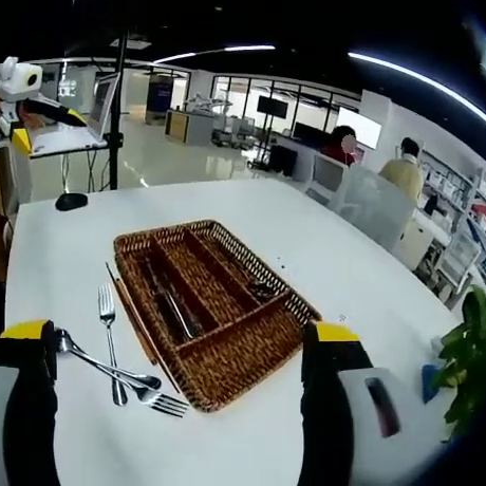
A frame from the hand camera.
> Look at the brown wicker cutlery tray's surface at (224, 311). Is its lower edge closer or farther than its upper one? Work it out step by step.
Normal (right, down, forward): x=0.28, y=-0.78, z=-0.56
Result: Closer.
